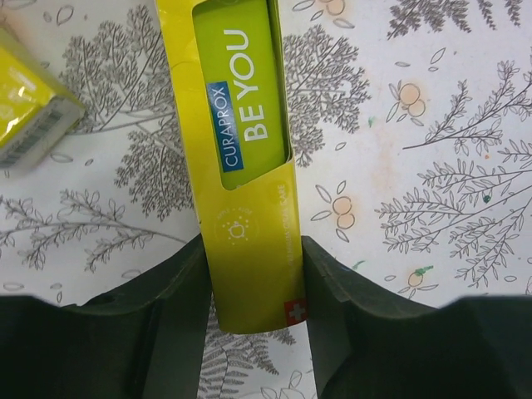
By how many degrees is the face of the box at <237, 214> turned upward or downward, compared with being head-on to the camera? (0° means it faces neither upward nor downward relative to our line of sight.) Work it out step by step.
Normal (right, down, forward): x=0.10, y=0.19, z=-0.98
Result: 14 deg downward
